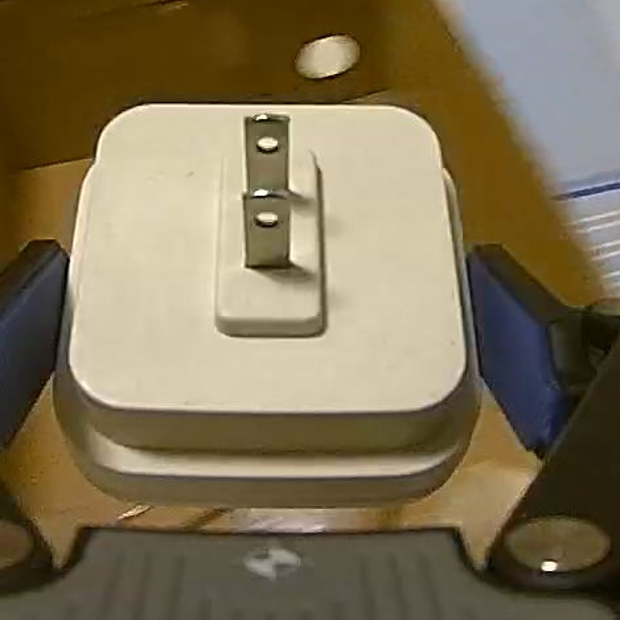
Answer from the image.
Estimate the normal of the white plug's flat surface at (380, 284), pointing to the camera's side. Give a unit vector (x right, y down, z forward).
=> x=0.02, y=-0.52, z=-0.85
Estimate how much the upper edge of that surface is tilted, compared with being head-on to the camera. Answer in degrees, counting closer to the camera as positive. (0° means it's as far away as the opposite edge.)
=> -33
